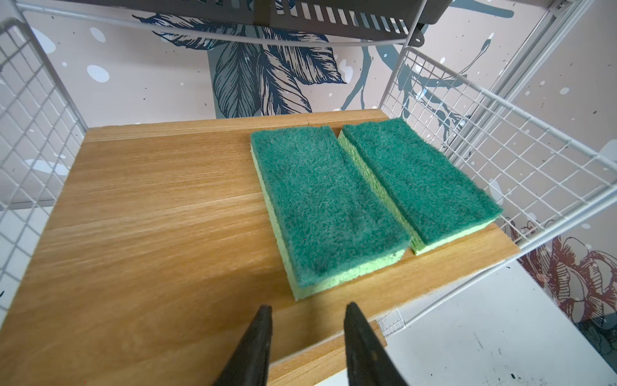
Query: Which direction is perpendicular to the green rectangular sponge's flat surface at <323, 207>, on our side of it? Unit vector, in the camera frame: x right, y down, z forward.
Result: [0.11, -0.66, -0.74]
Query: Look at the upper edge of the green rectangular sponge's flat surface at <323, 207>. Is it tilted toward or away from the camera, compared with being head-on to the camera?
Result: away
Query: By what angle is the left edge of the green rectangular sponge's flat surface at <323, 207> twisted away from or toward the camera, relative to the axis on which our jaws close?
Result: toward by 6°
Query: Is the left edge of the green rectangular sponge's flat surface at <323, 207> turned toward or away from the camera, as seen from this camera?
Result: toward
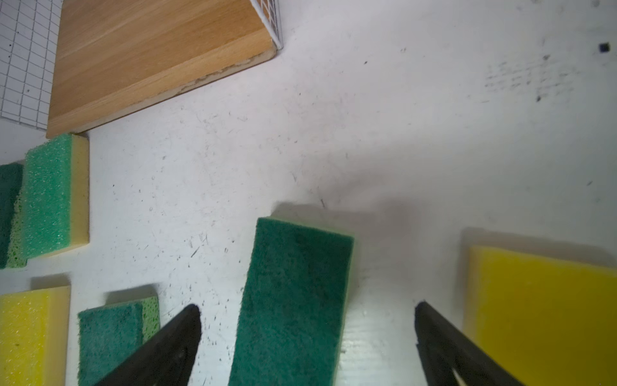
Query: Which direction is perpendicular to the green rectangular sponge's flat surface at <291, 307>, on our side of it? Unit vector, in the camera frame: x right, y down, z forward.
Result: [-0.28, -0.13, -0.95]
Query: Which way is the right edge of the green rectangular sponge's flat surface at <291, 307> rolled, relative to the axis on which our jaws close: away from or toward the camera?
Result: toward
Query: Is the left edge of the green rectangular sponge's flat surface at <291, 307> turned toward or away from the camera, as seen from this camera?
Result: away
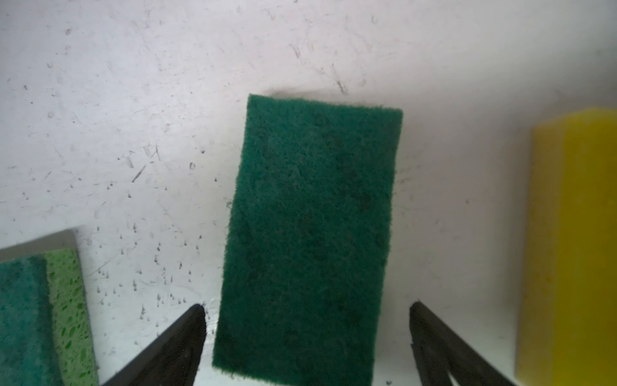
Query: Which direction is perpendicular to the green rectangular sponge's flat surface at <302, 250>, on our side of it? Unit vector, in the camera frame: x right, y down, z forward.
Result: [-0.10, -0.05, -0.99]
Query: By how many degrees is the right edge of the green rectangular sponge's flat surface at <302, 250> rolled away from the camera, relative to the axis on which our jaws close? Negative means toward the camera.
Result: -6
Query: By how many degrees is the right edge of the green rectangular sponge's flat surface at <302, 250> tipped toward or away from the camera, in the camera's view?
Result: toward by 7°
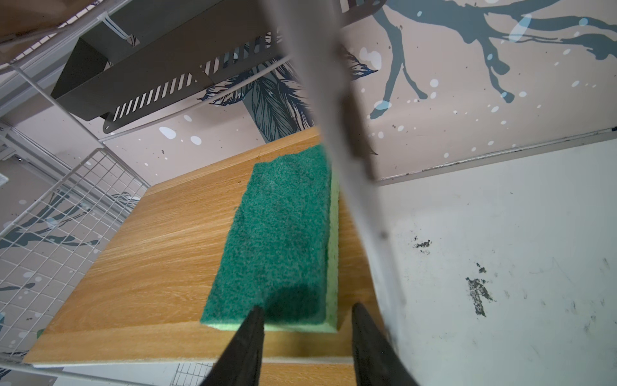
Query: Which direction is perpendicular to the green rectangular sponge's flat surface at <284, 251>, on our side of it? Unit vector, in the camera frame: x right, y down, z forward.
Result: [-0.39, -0.60, -0.70]
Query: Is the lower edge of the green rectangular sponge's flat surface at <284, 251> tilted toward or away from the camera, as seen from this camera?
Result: toward
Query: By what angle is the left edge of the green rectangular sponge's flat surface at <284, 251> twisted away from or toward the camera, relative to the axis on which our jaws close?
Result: away by 23°
